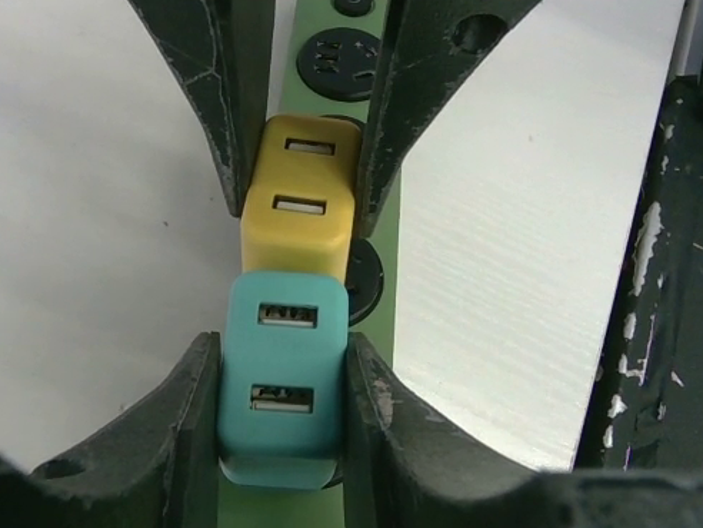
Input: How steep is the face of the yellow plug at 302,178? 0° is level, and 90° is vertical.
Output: 4 degrees.
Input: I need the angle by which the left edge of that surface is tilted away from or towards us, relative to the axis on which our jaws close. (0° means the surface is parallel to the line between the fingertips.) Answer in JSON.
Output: {"direction": "towards", "degrees": 4}
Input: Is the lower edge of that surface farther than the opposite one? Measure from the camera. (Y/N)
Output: N
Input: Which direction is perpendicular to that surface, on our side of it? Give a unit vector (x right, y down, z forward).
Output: x=0.16, y=-0.43, z=-0.89
